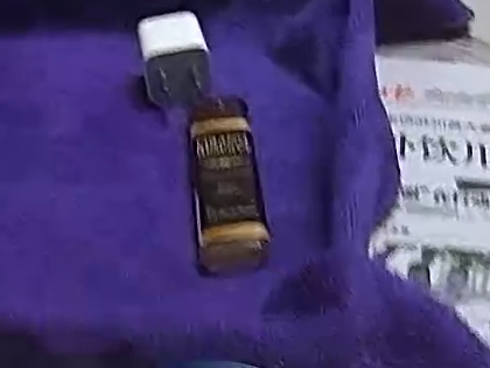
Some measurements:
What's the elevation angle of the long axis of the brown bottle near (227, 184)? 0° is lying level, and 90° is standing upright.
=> 0 deg
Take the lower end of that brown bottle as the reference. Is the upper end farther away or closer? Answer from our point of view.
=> farther away
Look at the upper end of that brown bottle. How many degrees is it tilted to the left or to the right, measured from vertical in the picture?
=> 4 deg left
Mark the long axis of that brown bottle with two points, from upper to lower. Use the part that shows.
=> (220, 96) and (233, 271)
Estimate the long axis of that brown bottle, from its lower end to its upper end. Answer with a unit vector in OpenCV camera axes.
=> x=-0.07, y=-0.68, z=0.73
